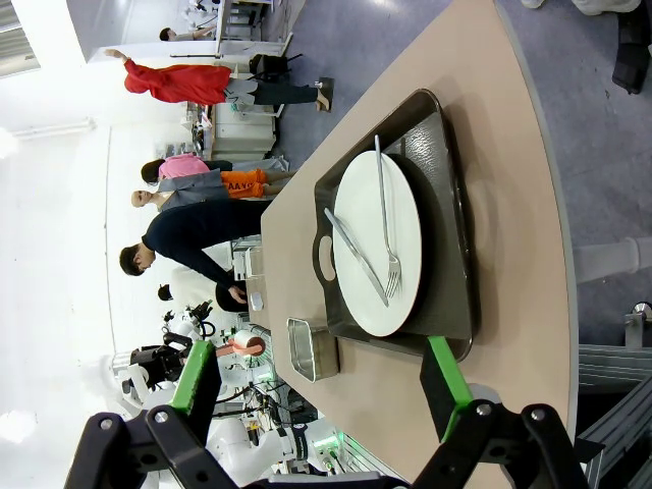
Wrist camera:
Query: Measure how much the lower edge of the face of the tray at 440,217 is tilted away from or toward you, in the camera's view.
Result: away by 1°
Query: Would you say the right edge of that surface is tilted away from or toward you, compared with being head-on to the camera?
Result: toward
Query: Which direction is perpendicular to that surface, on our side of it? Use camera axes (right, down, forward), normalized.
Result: (-0.90, 0.06, -0.43)
